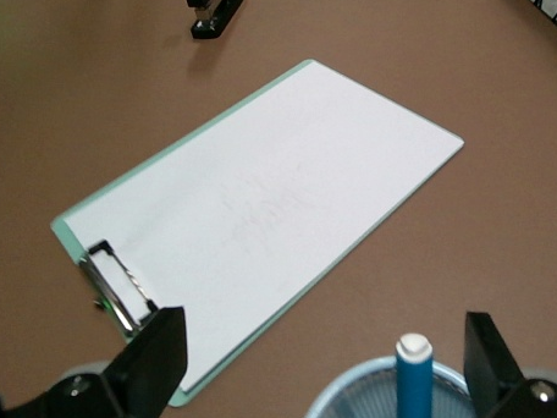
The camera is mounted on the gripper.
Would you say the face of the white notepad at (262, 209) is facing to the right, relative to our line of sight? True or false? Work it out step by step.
Normal (right, down, forward): x=-0.22, y=-0.61, z=-0.76
Result: False.
